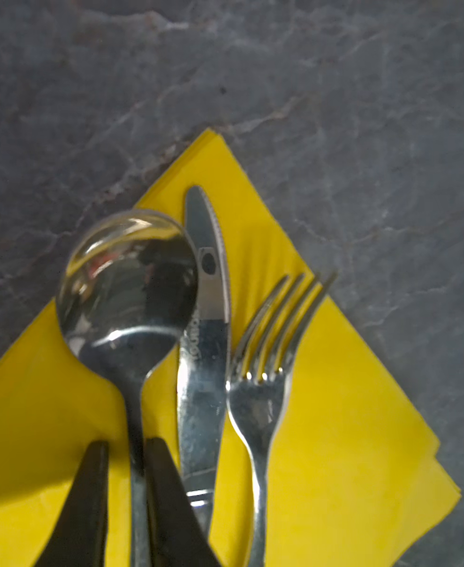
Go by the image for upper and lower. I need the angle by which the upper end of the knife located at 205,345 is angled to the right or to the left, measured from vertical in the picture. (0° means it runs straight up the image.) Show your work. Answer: Ends: upper 213,185; lower 195,533
Result: right by 3 degrees
